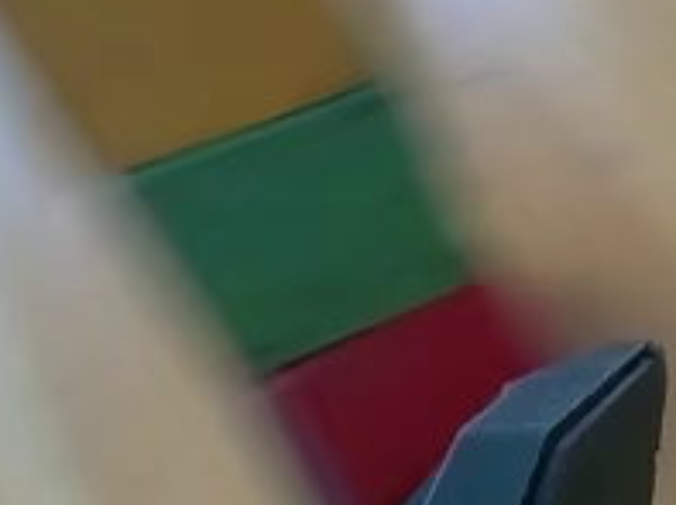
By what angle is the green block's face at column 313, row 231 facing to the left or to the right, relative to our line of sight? Right by 14 degrees
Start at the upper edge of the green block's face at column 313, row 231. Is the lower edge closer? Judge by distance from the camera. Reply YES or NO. NO
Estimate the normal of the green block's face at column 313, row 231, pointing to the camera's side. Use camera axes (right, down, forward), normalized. [0.20, 0.60, -0.77]
